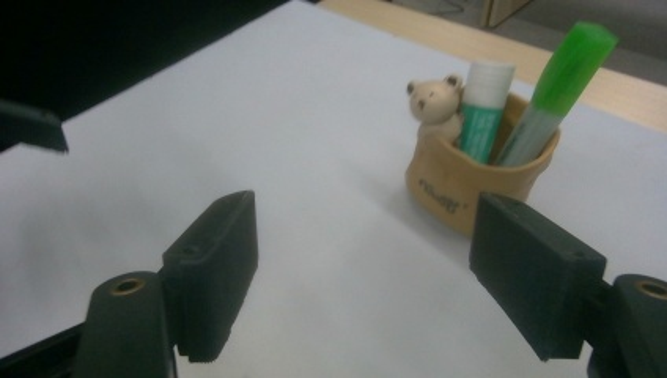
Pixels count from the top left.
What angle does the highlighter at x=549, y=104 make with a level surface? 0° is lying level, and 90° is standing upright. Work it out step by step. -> Ends: lower x=509, y=170; upper x=599, y=25
Axis, upper to lower (right, down, forward): [-0.17, 0.76, 0.63]
Up: [-0.12, -0.61, -0.78]
Result: 69 degrees
